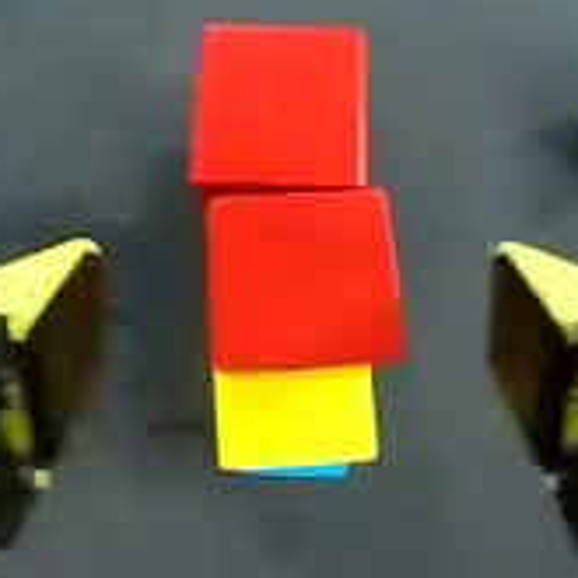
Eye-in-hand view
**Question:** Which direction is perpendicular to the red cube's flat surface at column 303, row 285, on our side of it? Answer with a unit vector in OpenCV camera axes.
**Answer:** [0.04, -0.15, -0.99]

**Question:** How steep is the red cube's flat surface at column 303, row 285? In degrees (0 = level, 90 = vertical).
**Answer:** 1 degree

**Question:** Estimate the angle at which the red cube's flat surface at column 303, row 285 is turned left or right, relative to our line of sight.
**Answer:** right by 3 degrees

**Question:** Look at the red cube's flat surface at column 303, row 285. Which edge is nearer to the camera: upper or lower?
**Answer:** the lower edge

